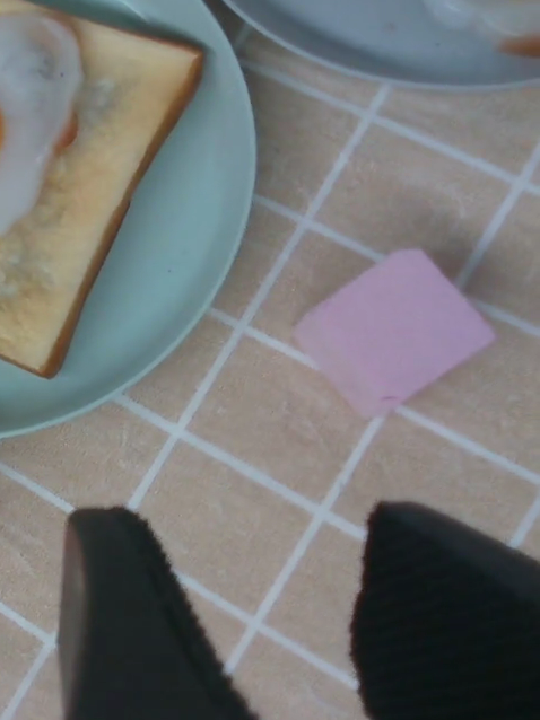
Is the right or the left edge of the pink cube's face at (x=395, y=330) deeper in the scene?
The right edge.
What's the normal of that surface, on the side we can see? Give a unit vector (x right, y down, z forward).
x=0.11, y=-0.15, z=-0.98
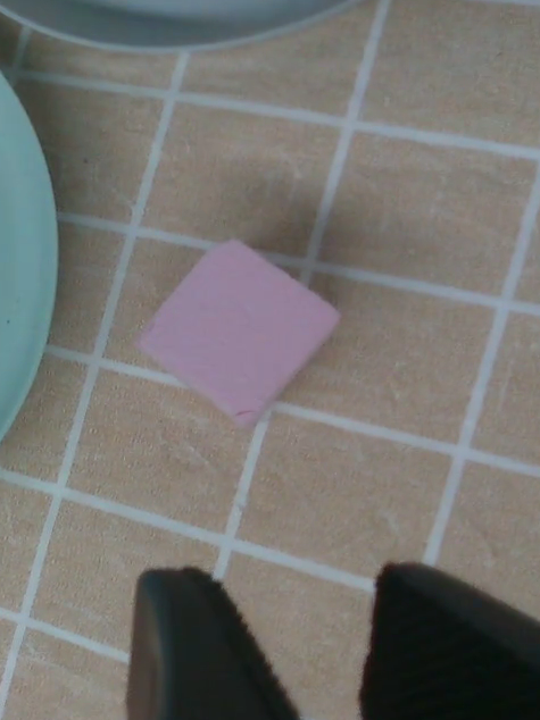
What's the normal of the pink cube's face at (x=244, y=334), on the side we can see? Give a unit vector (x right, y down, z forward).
x=-0.01, y=-0.10, z=-0.99
